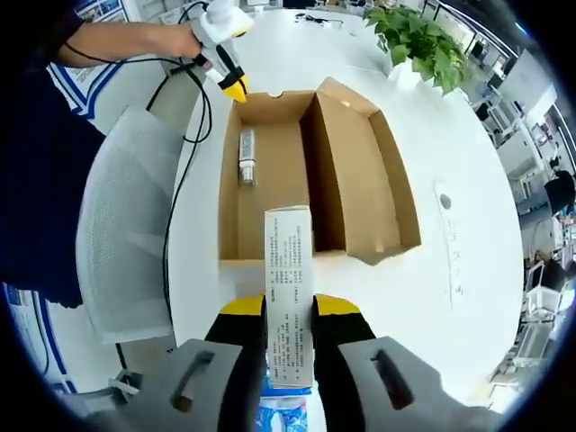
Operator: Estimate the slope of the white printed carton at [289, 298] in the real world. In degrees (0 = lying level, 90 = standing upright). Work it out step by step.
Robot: Ends: upper [288, 205]; lower [291, 389]
Axis, lower to upper (right, down, forward): (-0.01, -0.94, 0.33)
Up: (0.01, -0.28, -0.96)
Result: 3 degrees
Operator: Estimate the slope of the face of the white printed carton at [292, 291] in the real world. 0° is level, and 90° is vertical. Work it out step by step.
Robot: Normal (right, down, forward): (-0.07, -0.33, -0.94)
Up: (0.01, -0.28, -0.96)
Result: 6 degrees
